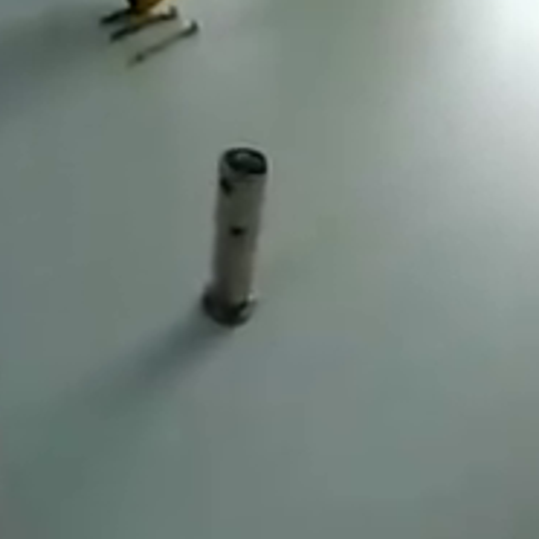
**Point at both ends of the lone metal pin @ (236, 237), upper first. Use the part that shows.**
(246, 148) and (227, 325)

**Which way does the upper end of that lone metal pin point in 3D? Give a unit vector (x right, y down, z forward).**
[0.11, -0.63, -0.77]

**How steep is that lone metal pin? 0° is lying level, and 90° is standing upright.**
89°

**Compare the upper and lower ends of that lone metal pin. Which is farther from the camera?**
Lower

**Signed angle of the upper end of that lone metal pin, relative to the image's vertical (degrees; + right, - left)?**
6

